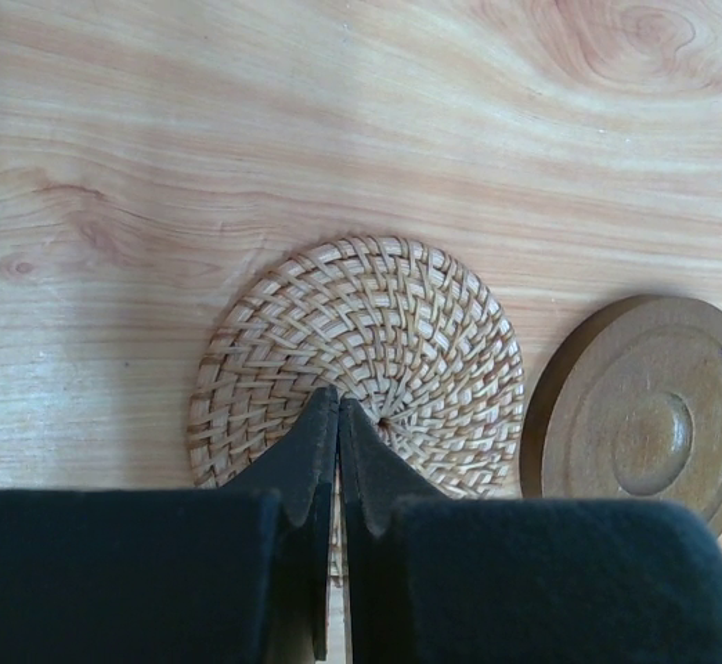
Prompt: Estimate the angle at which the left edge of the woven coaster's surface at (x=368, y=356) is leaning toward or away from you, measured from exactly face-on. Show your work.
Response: Normal (right, down, forward): [0.40, 0.05, -0.91]
Result: 25° toward me

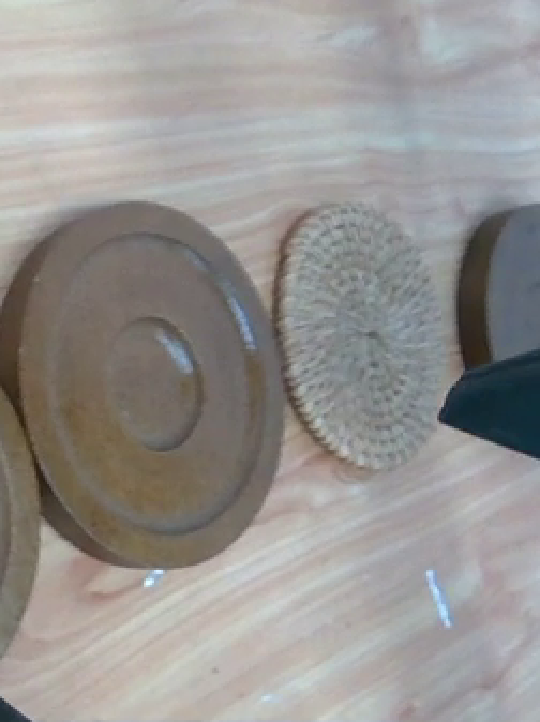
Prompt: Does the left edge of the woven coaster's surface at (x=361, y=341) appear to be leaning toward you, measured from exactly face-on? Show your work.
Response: Normal (right, down, forward): [0.79, -0.18, -0.59]
Result: yep

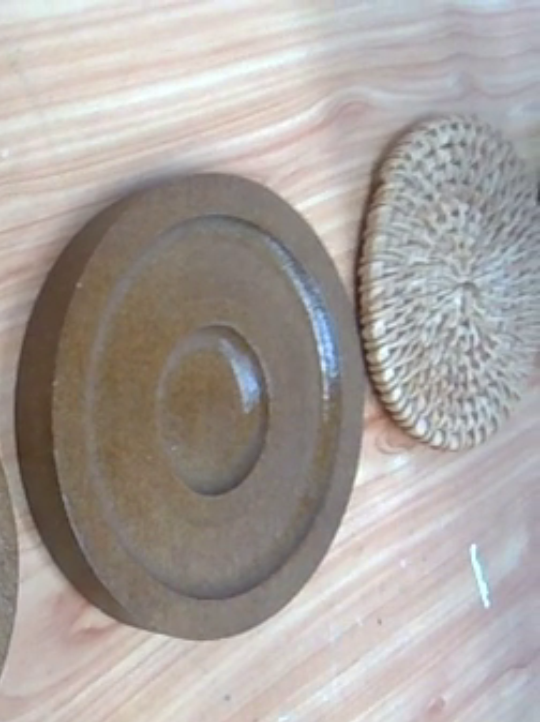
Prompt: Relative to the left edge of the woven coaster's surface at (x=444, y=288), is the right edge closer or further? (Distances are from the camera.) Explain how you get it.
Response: Normal (right, down, forward): [0.81, -0.07, -0.58]
Result: further

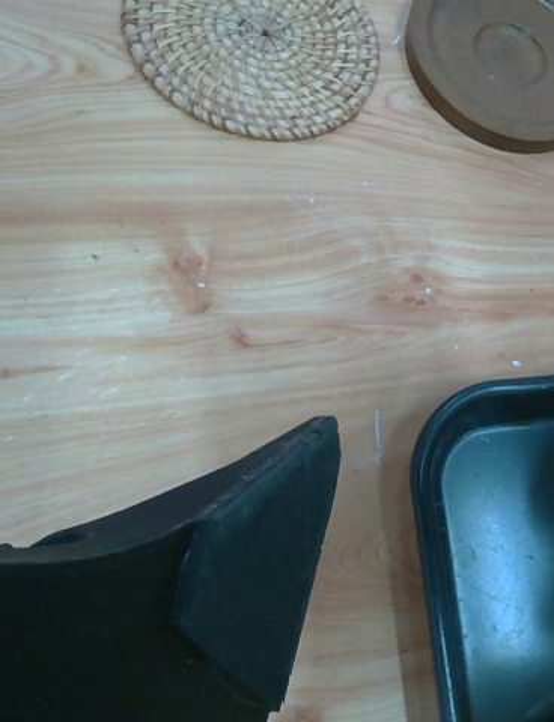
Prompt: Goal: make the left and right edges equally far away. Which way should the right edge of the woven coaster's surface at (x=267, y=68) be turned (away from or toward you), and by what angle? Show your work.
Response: Normal (right, down, forward): [-0.01, -0.28, -0.96]
Result: turn it 2° toward me

